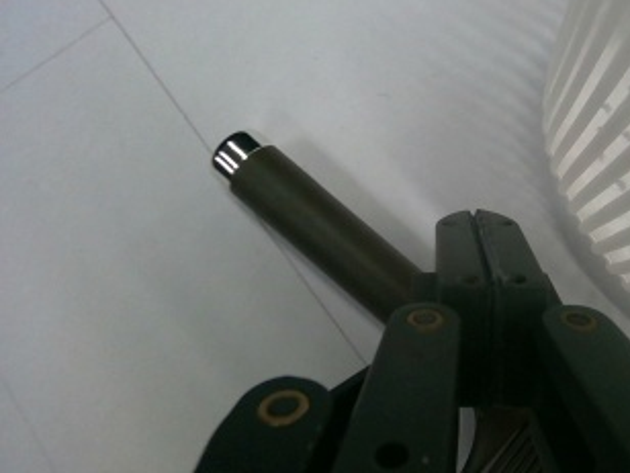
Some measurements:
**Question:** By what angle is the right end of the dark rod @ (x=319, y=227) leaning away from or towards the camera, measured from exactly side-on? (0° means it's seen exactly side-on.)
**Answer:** towards by 16°

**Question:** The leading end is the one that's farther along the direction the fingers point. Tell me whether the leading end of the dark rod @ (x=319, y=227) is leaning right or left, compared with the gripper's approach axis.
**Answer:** left

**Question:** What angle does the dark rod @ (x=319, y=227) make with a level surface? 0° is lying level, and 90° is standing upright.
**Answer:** 4°

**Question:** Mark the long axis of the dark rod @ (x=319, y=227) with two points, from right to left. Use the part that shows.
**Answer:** (x=409, y=302) and (x=221, y=144)

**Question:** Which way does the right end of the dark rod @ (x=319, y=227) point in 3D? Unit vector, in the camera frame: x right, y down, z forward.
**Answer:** x=0.73, y=0.63, z=-0.26

